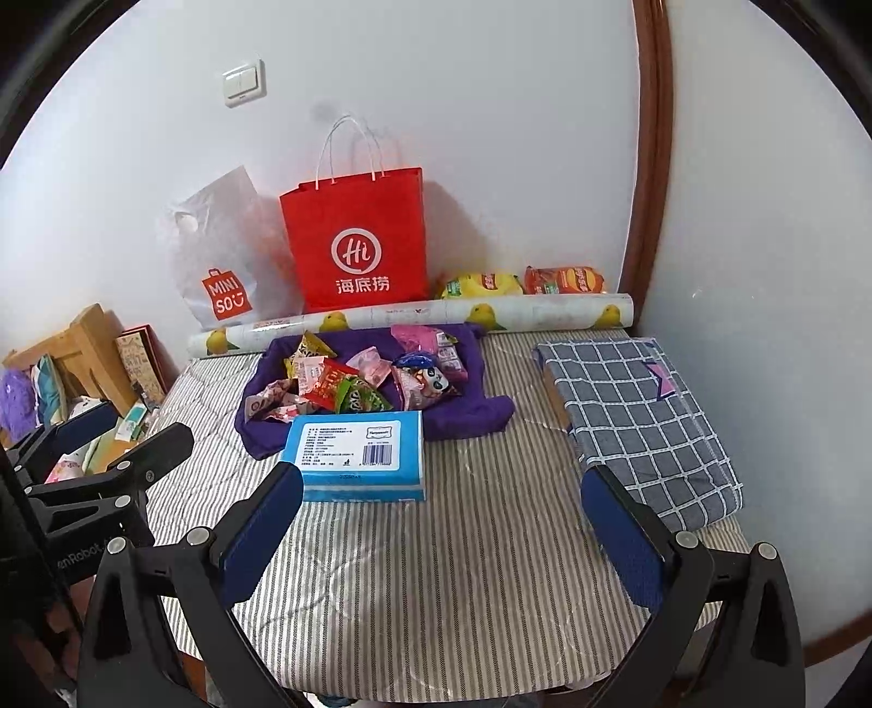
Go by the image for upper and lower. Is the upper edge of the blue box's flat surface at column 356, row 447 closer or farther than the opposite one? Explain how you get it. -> Normal (right, down, forward): x=-0.04, y=-0.76, z=-0.65
Result: farther
